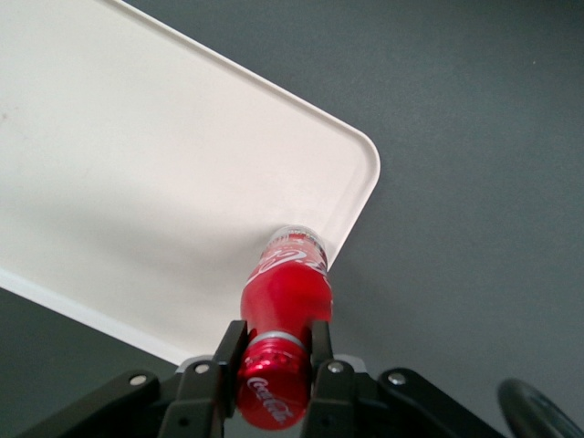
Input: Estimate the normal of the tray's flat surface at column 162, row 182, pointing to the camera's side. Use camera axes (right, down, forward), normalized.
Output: [0.04, 0.16, -0.99]
